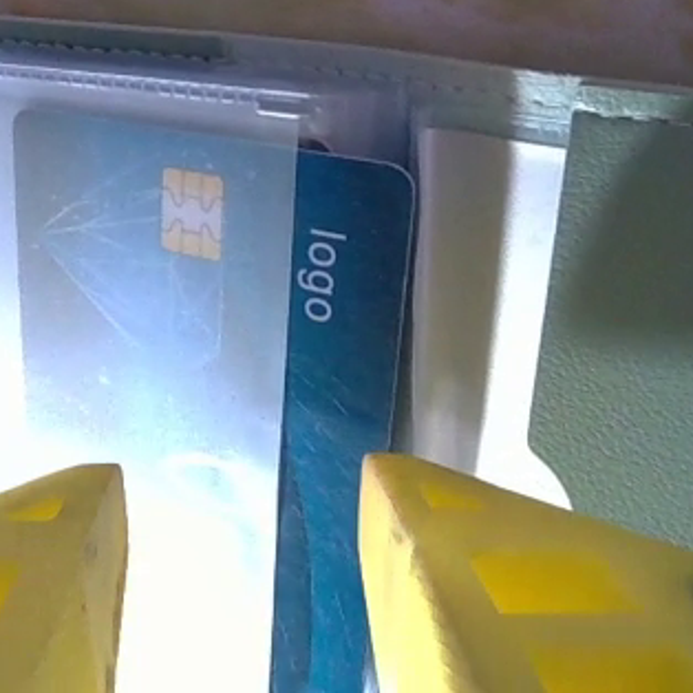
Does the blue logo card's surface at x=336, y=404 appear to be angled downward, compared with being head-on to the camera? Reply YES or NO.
YES

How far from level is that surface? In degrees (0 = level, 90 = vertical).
2°

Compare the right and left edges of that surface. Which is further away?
the left edge

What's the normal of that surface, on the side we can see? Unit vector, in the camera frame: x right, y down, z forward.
[-0.34, 0.41, -0.85]

